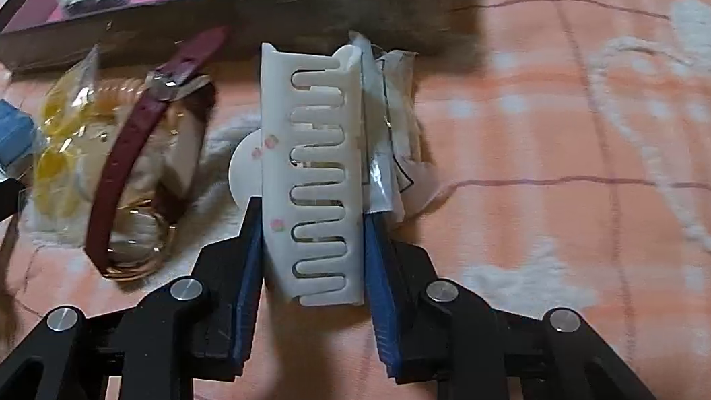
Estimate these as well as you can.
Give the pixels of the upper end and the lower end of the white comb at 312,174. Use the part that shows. 311,41 and 313,306
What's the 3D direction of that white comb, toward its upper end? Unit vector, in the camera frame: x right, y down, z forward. (-0.02, -1.00, -0.01)
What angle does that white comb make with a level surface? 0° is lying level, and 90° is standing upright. 25°.
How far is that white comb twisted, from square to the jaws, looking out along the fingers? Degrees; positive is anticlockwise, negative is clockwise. 1
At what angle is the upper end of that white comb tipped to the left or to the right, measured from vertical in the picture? 0°.
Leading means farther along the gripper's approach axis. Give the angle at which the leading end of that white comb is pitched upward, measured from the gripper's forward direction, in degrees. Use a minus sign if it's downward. 63
